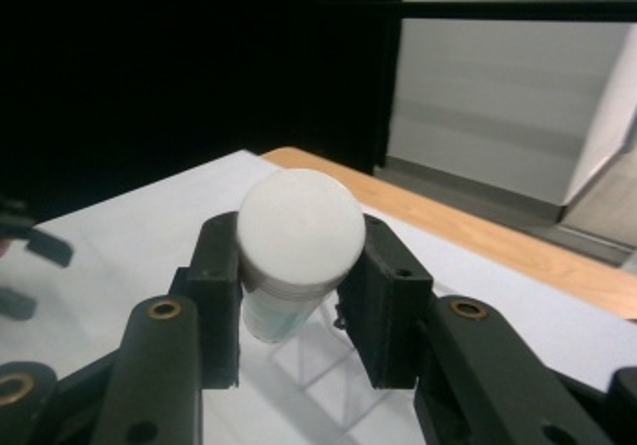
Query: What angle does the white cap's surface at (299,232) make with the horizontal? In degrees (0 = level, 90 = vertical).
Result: 40 degrees.
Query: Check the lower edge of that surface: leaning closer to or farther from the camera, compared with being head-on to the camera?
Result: Closer.
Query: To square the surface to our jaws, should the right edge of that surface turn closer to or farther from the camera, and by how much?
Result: Turn it farther from the camera by 1 degree.
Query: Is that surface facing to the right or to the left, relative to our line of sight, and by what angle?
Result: Right by 6 degrees.
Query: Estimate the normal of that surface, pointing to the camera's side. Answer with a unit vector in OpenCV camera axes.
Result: x=0.14, y=-0.33, z=-0.93
